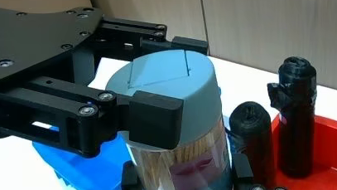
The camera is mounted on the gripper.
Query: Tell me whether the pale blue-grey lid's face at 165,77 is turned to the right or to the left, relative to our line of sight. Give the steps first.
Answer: Normal (right, down, forward): (-0.16, -0.82, -0.55)
Result: Left
